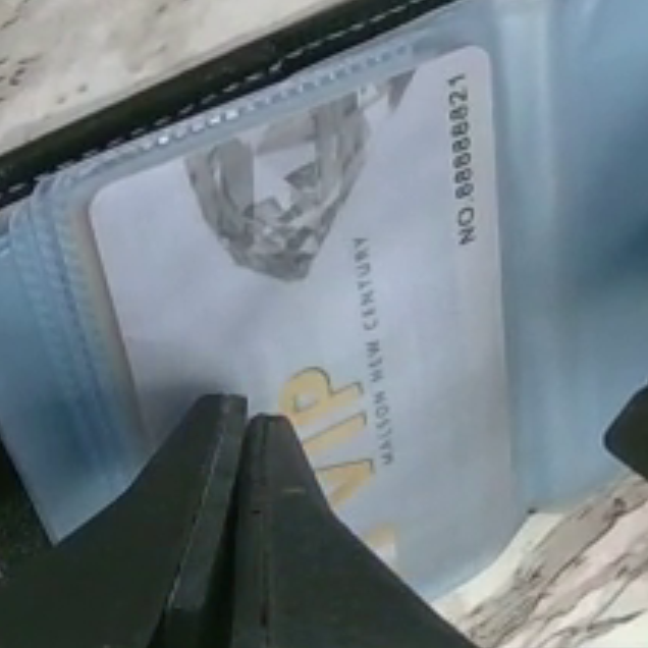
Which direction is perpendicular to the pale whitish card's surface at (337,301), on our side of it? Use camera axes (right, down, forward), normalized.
x=0.54, y=0.43, z=-0.72
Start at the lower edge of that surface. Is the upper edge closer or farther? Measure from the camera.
closer
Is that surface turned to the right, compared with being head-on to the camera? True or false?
true
